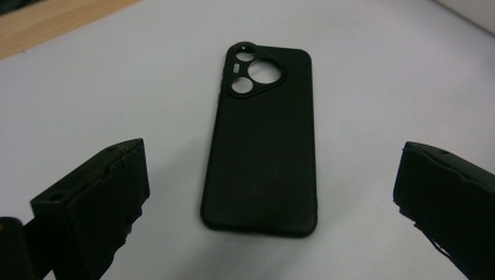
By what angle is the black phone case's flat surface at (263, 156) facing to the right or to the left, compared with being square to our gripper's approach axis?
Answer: 3° right
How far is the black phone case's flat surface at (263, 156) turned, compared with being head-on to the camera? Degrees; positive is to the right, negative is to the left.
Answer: 5
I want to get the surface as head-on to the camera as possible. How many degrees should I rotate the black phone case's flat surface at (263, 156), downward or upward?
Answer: Turn it 22° down
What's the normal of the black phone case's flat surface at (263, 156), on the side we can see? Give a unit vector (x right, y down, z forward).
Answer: x=0.03, y=-0.44, z=-0.90
